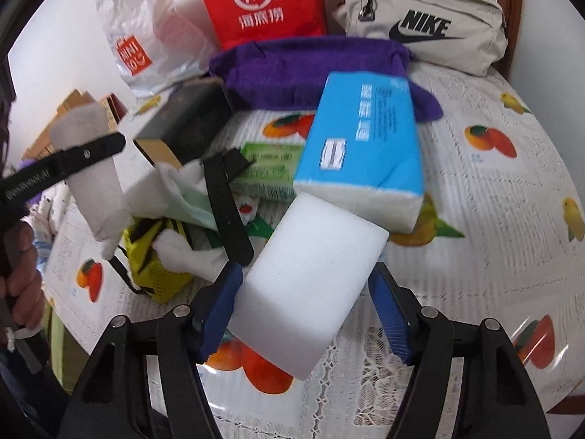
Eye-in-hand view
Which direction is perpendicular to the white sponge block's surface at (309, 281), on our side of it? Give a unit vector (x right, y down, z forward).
x=-0.23, y=-0.33, z=-0.91
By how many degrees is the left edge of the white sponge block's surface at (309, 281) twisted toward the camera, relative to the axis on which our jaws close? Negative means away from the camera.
-10
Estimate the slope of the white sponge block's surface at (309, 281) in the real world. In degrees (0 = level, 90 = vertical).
9°
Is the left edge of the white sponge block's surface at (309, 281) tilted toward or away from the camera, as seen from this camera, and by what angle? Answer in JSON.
{"direction": "away", "degrees": 9}
